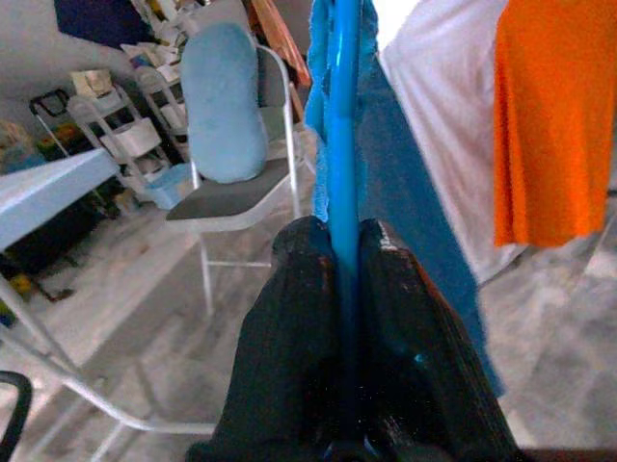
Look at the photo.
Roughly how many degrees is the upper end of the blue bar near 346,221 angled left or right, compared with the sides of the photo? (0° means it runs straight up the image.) Left by 2 deg.
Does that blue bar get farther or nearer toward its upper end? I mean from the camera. Farther.
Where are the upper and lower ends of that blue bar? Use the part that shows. 339,0 and 352,439
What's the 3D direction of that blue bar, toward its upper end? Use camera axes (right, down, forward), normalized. (0.00, -0.96, 0.29)
